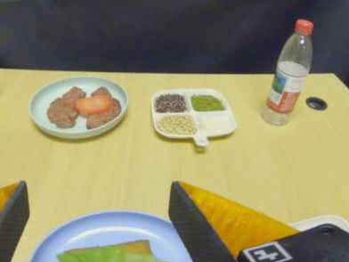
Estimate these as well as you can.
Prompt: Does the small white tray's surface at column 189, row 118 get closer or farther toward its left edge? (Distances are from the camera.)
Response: Closer

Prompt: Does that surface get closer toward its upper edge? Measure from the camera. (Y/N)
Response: N

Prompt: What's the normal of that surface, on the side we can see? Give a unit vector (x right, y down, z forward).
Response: x=0.08, y=-0.72, z=-0.69

